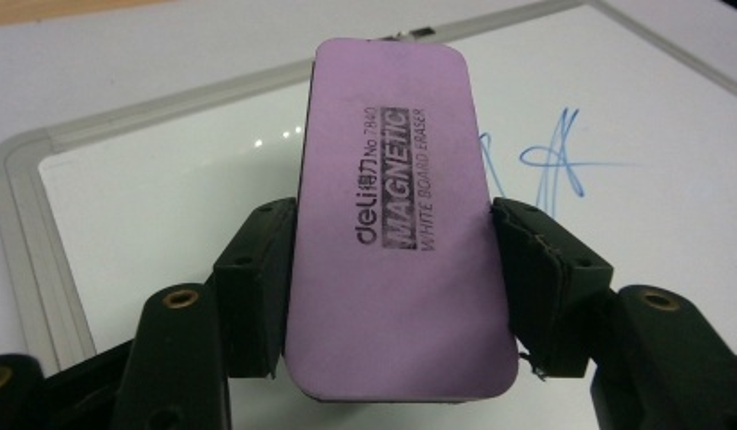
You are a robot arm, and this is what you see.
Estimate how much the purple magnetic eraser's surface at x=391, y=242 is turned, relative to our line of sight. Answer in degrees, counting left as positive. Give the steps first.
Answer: Normal (right, down, forward): (0.11, -0.42, -0.90)
Result: -10
